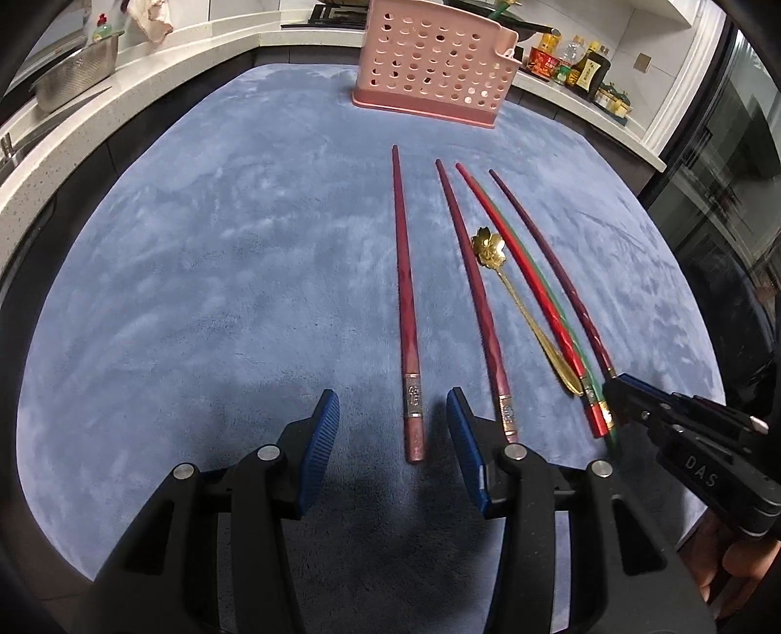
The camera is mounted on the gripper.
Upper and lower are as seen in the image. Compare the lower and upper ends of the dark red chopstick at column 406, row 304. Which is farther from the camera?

The upper end.

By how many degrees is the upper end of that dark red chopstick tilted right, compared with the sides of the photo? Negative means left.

-4

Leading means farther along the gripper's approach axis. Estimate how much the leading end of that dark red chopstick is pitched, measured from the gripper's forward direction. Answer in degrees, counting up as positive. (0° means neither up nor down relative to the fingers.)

45

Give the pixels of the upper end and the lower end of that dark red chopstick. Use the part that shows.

column 394, row 145 and column 415, row 463

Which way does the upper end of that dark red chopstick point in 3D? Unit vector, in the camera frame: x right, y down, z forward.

[-0.03, -0.87, 0.49]

